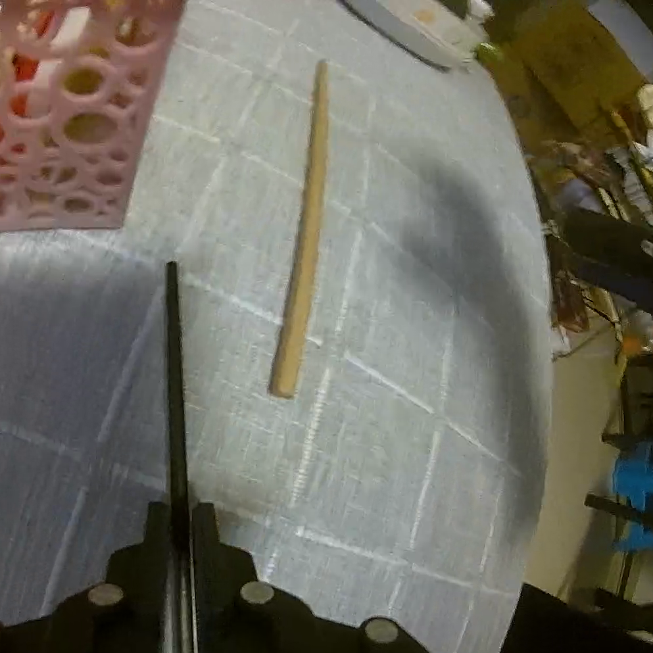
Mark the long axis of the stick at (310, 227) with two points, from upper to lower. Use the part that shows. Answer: (322, 60) and (283, 397)
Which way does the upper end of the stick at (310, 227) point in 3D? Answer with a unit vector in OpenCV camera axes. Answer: (0.13, -0.88, 0.45)
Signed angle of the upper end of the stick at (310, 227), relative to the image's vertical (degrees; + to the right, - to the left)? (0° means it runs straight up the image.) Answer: 7
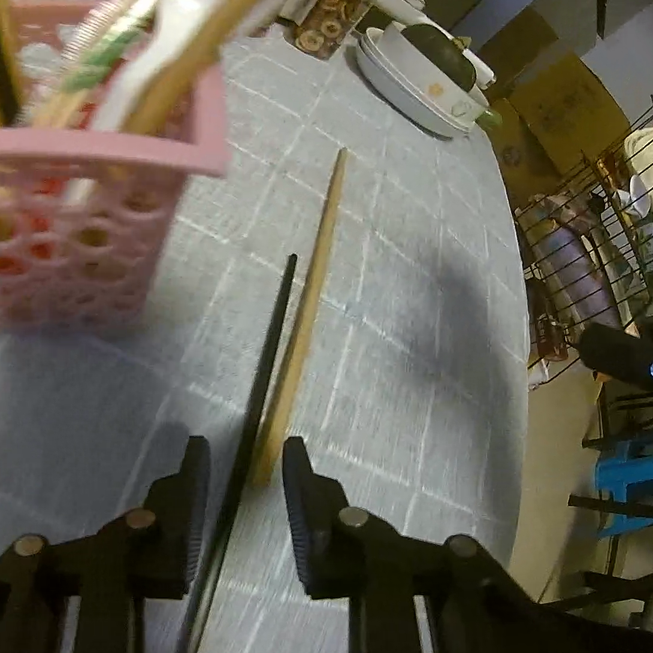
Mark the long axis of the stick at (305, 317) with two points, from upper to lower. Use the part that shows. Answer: (344, 148) and (258, 486)
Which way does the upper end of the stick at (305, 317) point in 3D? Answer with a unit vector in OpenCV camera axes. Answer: (0.19, -0.83, 0.52)
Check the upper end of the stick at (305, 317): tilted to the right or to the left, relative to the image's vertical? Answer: Right.
